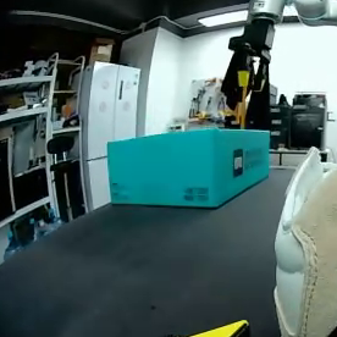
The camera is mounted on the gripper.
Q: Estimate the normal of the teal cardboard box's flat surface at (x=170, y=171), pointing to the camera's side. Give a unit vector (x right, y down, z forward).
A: [-0.60, 0.14, -0.78]
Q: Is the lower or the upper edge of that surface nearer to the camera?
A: Upper.
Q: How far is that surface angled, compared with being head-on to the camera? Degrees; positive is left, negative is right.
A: 37
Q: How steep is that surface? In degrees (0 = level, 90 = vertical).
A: 90 degrees.
